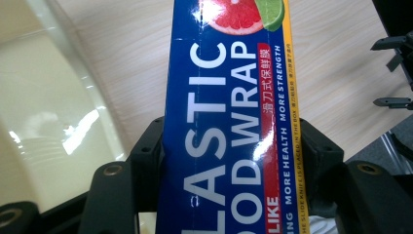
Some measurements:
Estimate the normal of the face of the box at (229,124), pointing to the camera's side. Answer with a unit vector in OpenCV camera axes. (-0.04, -0.25, -0.97)
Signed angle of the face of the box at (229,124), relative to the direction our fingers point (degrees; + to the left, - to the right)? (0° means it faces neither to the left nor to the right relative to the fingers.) 2
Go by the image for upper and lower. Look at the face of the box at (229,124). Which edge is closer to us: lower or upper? lower
